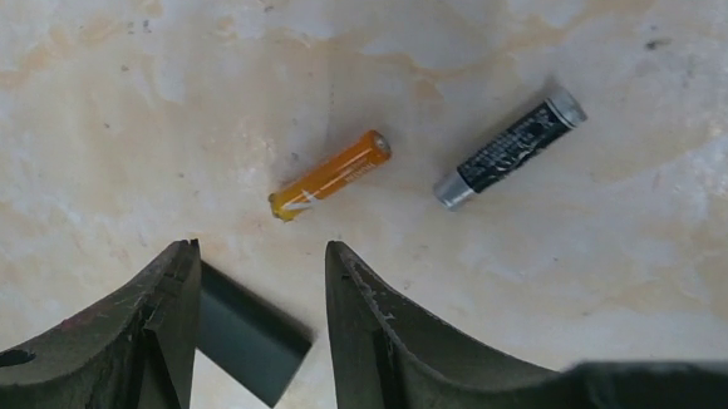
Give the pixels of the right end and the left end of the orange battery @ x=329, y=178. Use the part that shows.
x=387, y=142 and x=272, y=213
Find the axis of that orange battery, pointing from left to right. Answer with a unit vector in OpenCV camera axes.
x=0.78, y=-0.44, z=-0.45
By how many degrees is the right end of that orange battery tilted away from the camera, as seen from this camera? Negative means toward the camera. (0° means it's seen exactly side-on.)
-29
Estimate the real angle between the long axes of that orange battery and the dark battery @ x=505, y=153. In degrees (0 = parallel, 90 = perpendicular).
9°
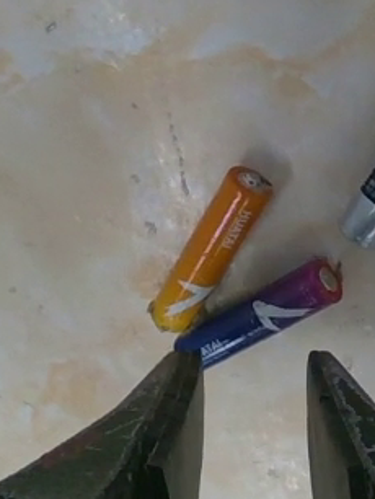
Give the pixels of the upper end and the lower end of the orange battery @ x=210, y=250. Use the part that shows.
x=257, y=172 and x=162, y=329
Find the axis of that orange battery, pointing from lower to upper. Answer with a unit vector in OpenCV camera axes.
x=0.41, y=-0.72, z=-0.56
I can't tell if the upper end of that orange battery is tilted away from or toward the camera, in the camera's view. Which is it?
toward
